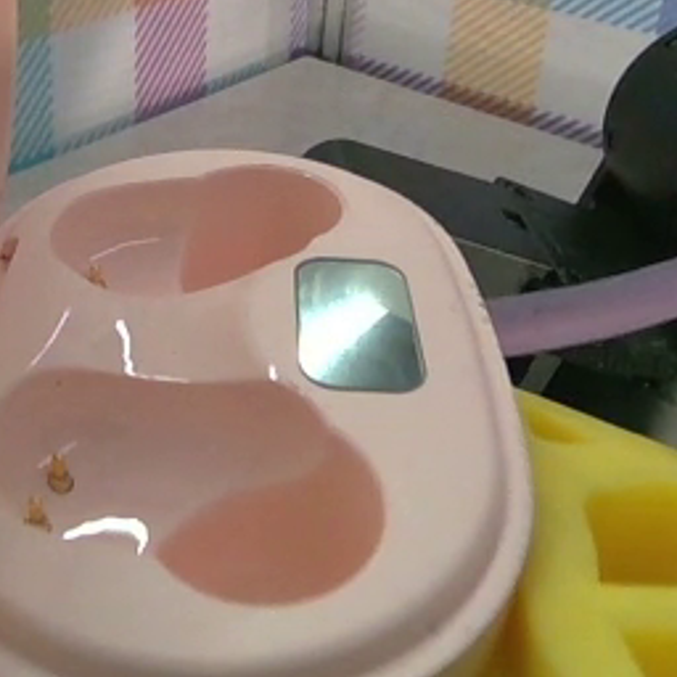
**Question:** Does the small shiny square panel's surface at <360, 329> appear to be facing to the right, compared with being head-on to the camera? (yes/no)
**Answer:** Yes.

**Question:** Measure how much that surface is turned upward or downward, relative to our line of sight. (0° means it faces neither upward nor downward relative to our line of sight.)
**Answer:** Upward by 54 degrees.

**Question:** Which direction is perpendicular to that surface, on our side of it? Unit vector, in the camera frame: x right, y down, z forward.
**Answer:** [0.14, -0.79, -0.60]

